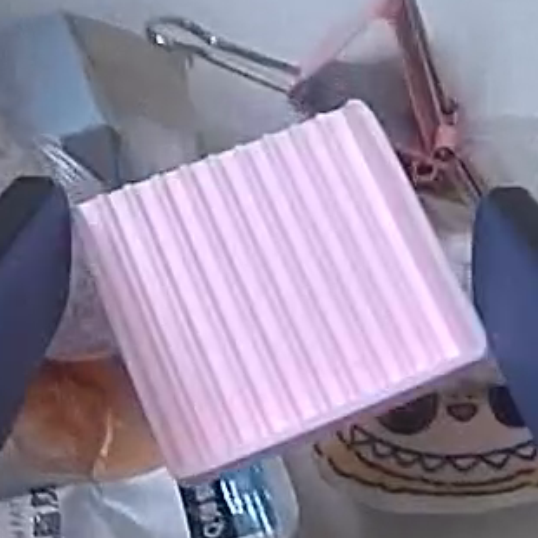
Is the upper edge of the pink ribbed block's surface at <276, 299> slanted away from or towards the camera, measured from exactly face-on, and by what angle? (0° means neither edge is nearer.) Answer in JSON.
{"direction": "away", "degrees": 18}
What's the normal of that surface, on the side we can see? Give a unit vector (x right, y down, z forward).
[-0.04, -0.33, -0.94]
